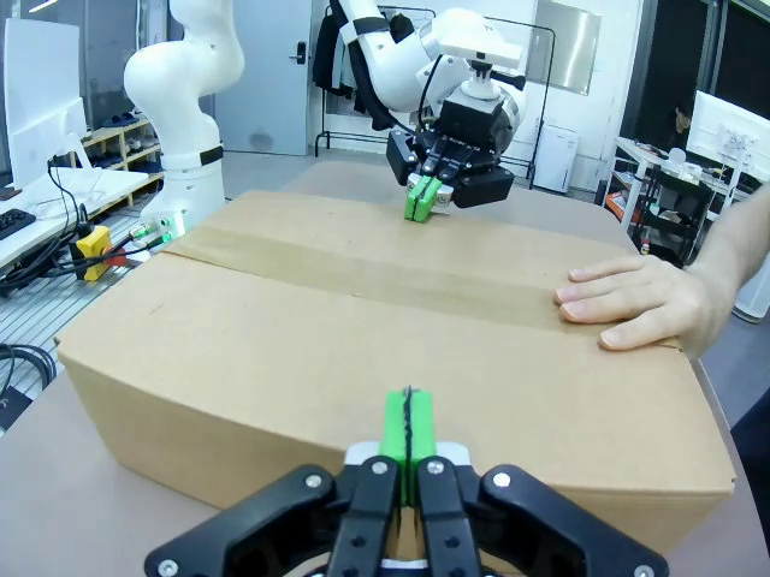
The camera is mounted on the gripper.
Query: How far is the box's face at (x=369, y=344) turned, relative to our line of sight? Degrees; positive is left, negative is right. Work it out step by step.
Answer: Normal (right, down, forward): x=0.08, y=-0.86, z=-0.51
Result: -6
